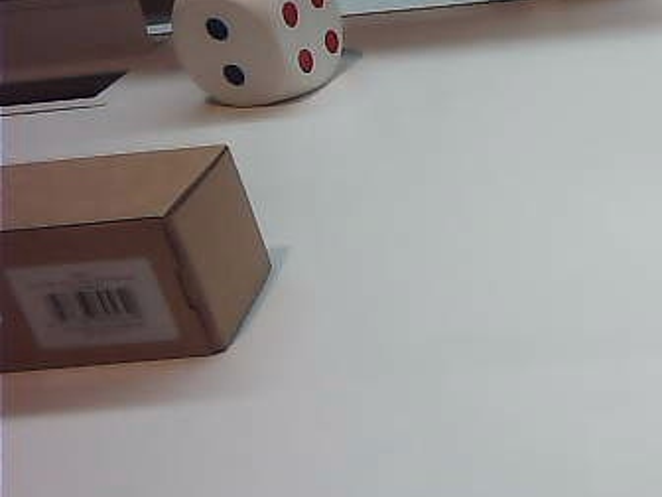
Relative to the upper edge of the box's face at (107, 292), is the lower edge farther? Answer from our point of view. Yes
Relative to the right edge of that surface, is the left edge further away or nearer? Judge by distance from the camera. Further away
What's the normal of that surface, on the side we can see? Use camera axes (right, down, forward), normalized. (-0.25, 0.48, -0.84)
